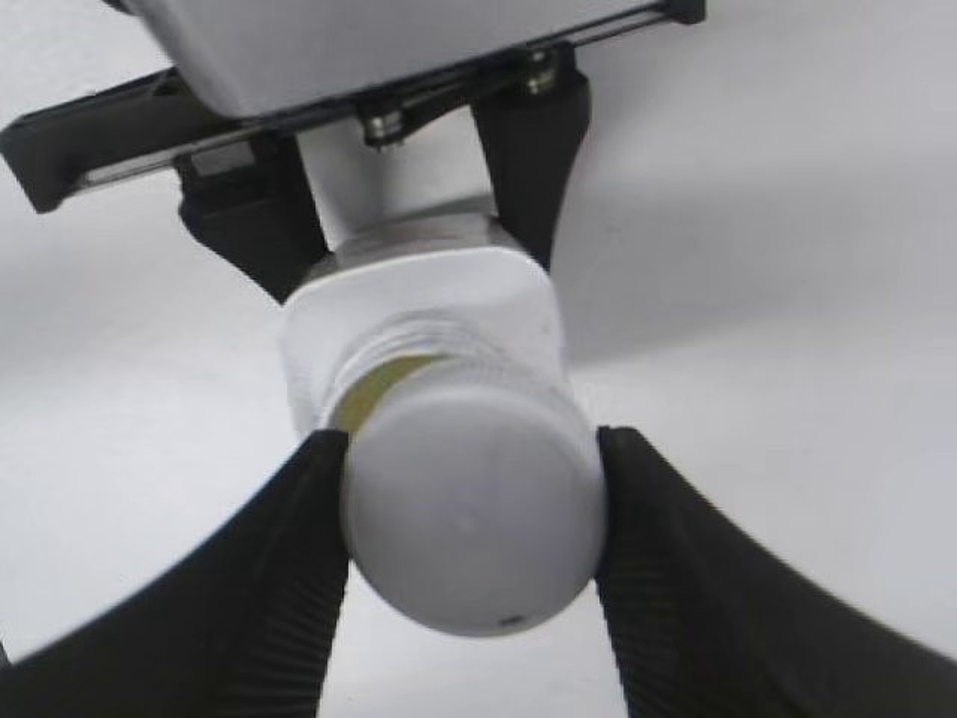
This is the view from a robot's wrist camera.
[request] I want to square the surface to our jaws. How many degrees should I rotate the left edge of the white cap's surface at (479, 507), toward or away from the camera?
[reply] turn it 5 degrees toward the camera
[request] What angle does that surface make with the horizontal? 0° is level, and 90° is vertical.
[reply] 5 degrees
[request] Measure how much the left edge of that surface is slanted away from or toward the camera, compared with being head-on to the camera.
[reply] 4 degrees away from the camera
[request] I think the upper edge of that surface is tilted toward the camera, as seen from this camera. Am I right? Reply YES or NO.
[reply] YES
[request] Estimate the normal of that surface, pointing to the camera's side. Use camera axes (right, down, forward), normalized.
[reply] x=-0.06, y=0.17, z=-0.98
